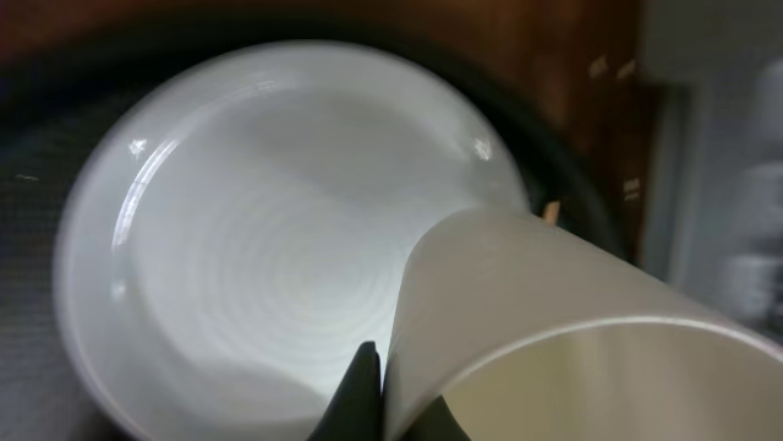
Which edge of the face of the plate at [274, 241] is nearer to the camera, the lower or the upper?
upper
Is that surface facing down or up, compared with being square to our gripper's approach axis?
up
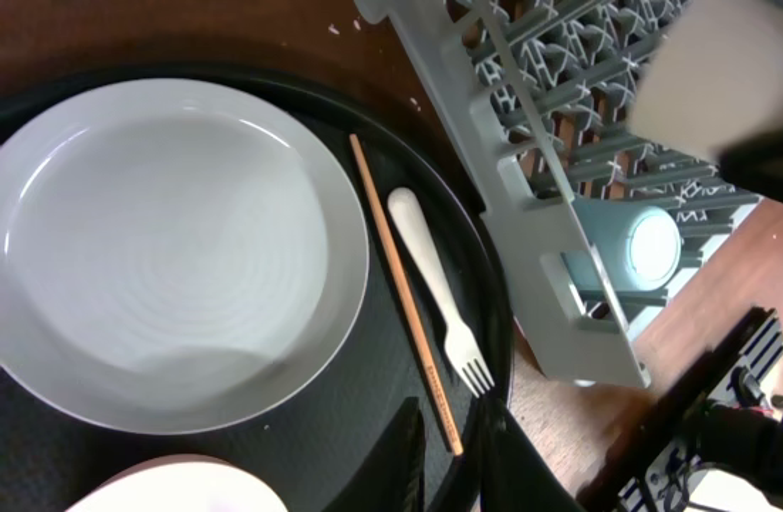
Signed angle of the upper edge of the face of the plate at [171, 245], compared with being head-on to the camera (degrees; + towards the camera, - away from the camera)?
-2
